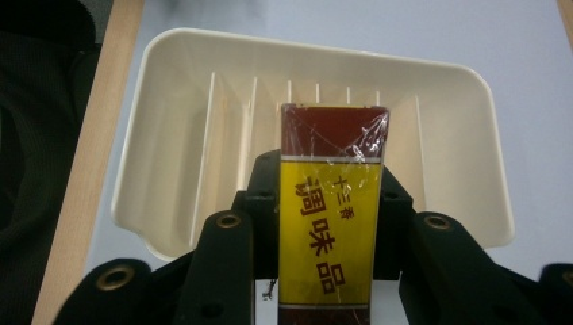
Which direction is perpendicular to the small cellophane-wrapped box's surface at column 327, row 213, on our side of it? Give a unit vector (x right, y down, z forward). x=-0.03, y=0.10, z=-0.99
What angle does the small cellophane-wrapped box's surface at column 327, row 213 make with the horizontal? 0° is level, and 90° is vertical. 23 degrees
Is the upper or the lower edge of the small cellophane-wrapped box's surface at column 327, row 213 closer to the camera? the upper edge
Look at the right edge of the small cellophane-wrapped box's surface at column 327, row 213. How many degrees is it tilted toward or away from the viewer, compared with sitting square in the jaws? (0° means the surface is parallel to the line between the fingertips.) 2 degrees toward the viewer
